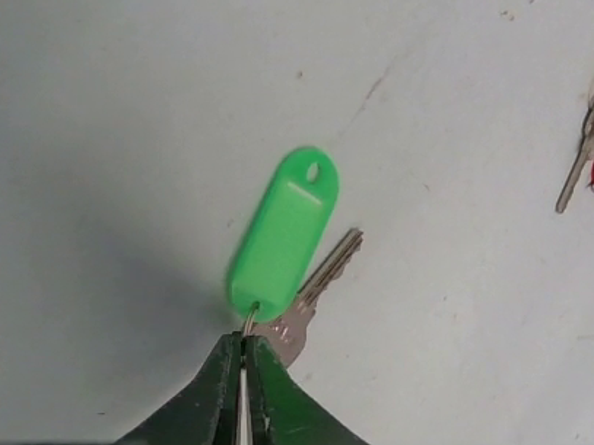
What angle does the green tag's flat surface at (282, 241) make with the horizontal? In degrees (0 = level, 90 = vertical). 8 deg
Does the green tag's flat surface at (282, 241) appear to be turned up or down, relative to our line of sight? down
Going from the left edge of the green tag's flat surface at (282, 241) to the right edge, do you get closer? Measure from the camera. no
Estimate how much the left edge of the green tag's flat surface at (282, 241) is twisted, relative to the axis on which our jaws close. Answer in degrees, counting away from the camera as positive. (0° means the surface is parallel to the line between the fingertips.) -31
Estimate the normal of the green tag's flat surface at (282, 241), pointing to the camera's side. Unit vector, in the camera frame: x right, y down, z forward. (0.58, 0.18, -0.79)
